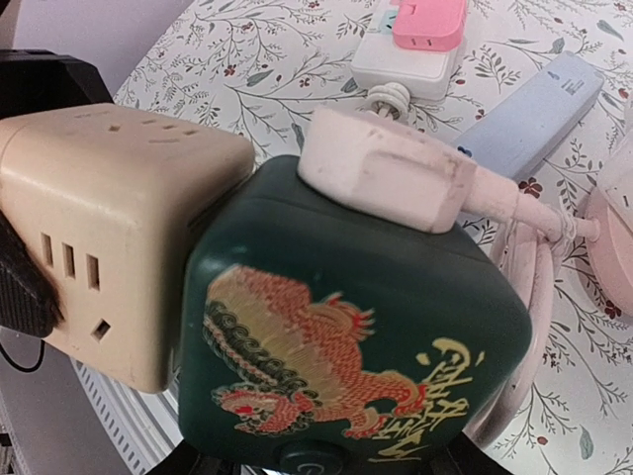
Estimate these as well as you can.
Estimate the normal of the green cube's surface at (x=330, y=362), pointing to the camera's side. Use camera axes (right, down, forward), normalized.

x=-0.04, y=0.38, z=-0.92

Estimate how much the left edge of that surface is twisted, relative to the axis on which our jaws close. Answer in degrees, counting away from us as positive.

2

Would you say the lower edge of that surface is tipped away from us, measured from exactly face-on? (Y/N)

Y

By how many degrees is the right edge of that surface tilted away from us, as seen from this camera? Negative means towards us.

0

